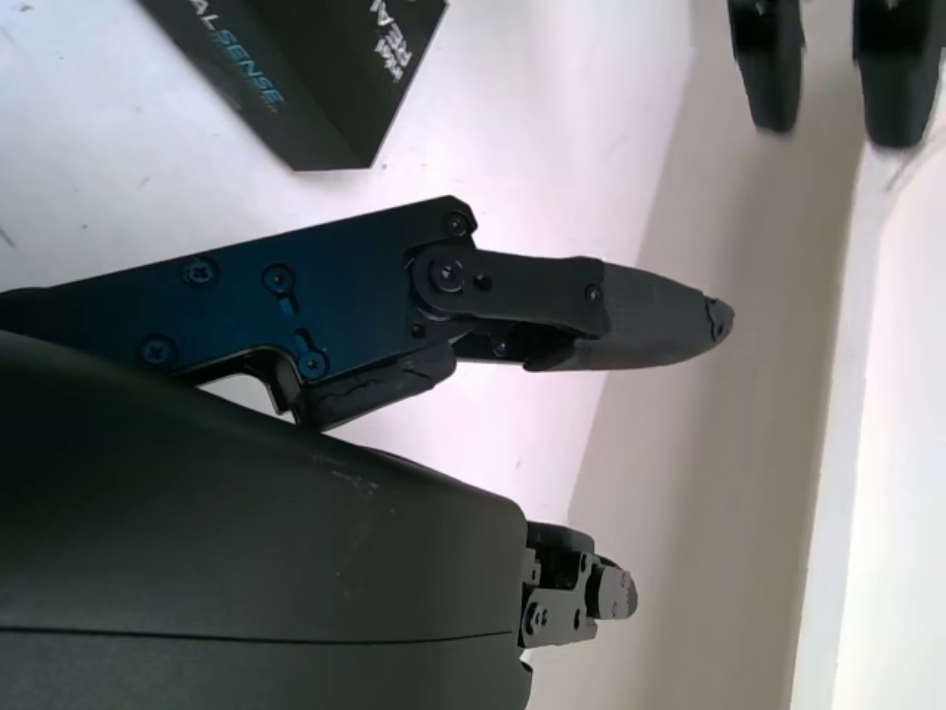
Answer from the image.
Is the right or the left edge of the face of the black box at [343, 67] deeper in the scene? Right.
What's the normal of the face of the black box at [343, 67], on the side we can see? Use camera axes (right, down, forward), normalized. (0.89, 0.14, -0.43)
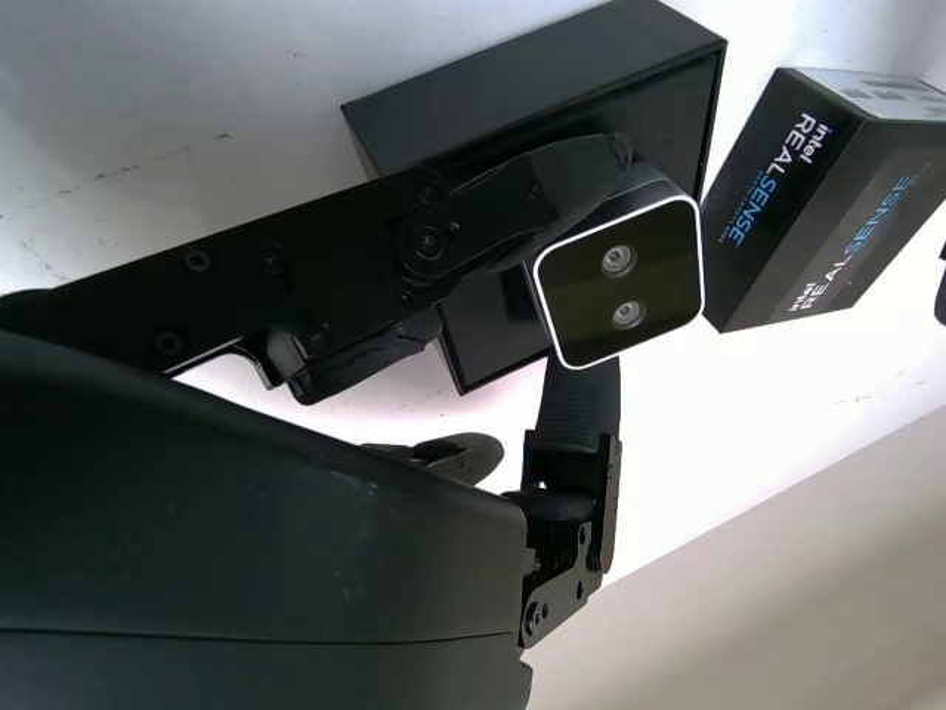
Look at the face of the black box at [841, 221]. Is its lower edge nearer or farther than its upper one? Farther.
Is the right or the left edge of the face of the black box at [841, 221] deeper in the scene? Right.
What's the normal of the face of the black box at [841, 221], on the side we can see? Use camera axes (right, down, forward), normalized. (0.35, 0.71, -0.61)
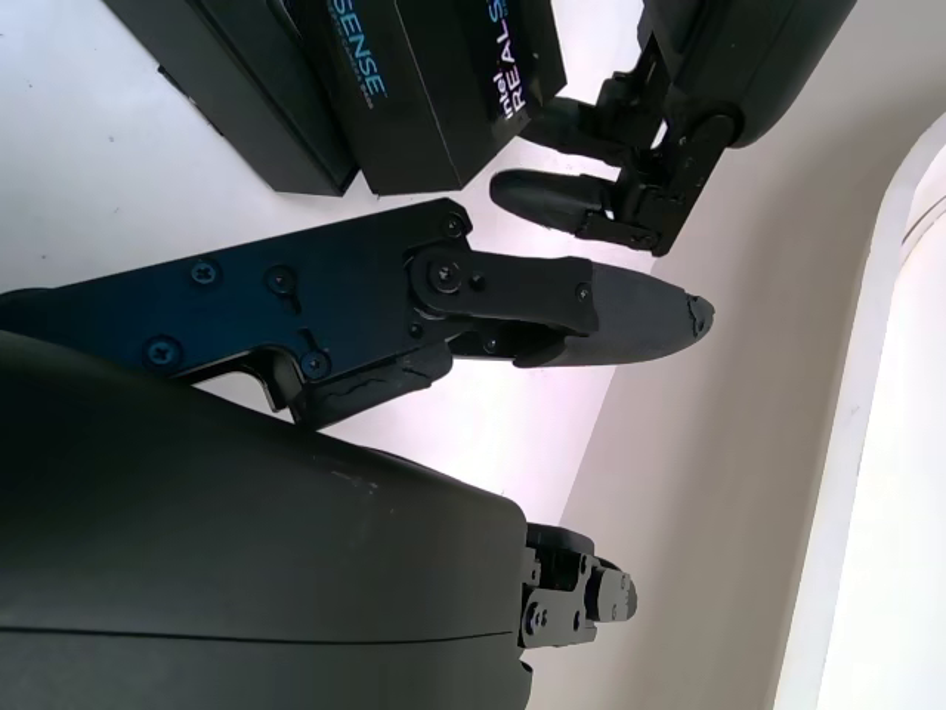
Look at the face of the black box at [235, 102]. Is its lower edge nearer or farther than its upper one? Farther.
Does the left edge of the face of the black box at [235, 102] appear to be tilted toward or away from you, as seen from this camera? Away.
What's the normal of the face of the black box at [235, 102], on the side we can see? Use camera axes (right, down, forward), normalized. (-0.40, 0.86, -0.32)
